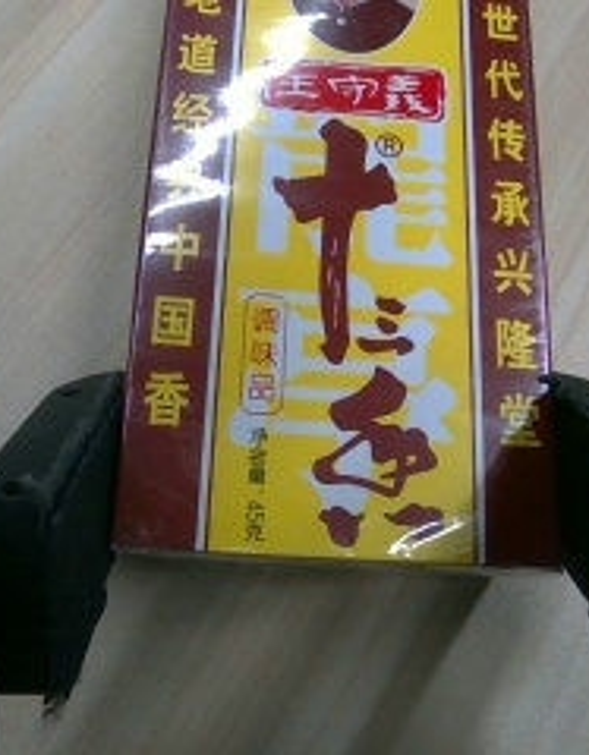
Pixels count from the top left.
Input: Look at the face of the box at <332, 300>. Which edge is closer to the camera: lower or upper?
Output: The lower edge.
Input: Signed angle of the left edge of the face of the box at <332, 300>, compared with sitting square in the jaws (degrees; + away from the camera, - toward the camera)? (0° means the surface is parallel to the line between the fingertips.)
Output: -1
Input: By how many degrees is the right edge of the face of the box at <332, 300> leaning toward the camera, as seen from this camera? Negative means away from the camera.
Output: -7
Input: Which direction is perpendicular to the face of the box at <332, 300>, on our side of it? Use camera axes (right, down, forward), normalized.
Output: x=0.06, y=-0.24, z=-0.97
